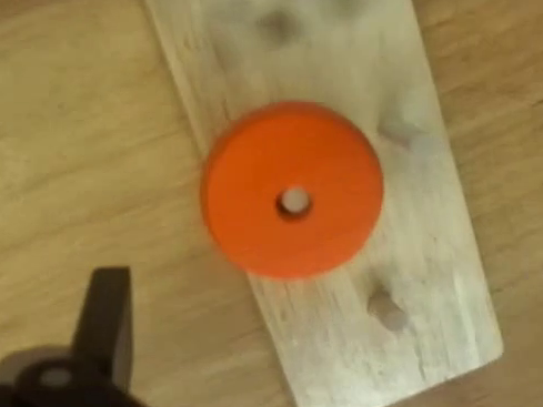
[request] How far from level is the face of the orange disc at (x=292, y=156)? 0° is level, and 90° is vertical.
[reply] 5 degrees
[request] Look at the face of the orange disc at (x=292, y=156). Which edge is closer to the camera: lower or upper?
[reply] Upper
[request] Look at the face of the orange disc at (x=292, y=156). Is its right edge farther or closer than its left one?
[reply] Farther
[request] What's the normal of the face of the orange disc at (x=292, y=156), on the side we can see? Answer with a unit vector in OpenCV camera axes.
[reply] (0.15, 0.32, -0.94)
